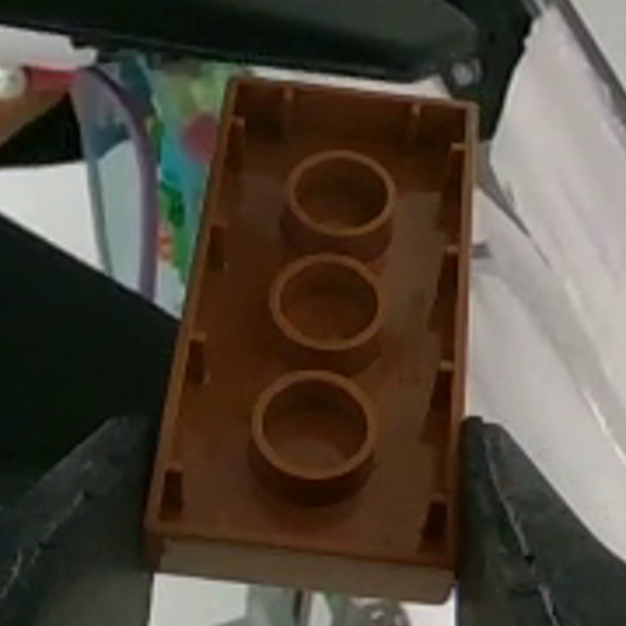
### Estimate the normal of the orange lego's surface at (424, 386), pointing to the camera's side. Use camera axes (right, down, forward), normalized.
x=0.07, y=-0.57, z=-0.82

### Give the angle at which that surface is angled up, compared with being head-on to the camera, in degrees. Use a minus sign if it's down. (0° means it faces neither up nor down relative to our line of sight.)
32

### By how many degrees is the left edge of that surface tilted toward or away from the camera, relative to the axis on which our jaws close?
6° toward

